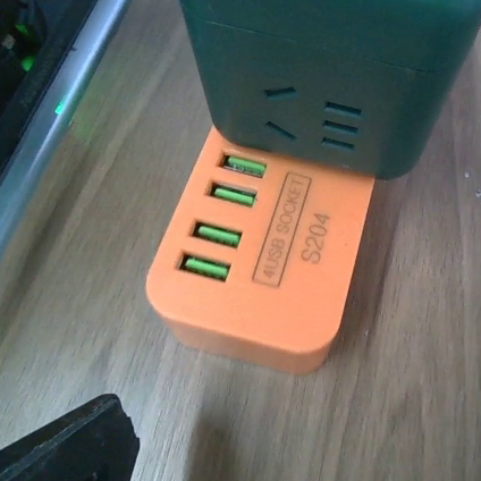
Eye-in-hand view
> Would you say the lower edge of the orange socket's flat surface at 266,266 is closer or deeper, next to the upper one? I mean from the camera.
closer
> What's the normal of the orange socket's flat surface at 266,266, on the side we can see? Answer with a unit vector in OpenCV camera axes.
x=-0.08, y=-0.40, z=-0.91
